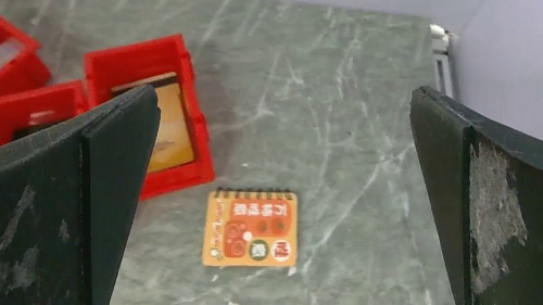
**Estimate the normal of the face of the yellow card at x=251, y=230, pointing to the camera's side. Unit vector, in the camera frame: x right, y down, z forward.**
x=0.03, y=-0.28, z=-0.96

